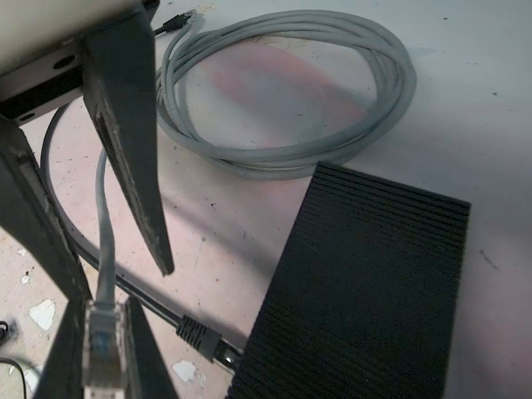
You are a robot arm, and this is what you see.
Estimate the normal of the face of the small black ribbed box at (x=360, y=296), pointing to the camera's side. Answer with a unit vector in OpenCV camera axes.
[0.06, -0.51, -0.86]
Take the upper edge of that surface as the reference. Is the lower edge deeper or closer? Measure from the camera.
closer
